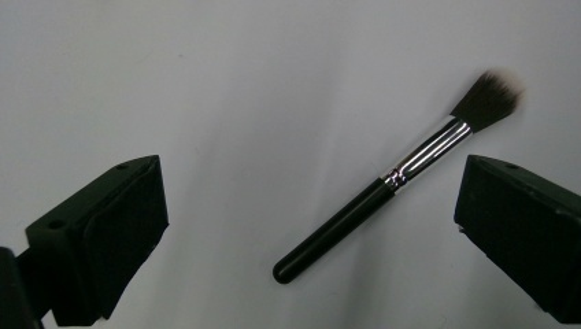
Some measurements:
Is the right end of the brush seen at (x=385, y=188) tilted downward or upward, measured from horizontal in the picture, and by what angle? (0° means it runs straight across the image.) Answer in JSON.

{"direction": "up", "degrees": 40}

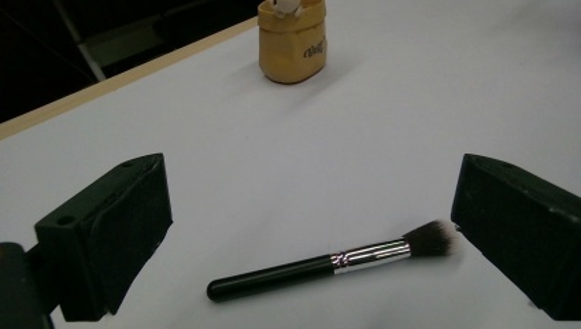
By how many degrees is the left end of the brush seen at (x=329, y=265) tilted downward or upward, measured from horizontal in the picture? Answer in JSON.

{"direction": "down", "degrees": 13}

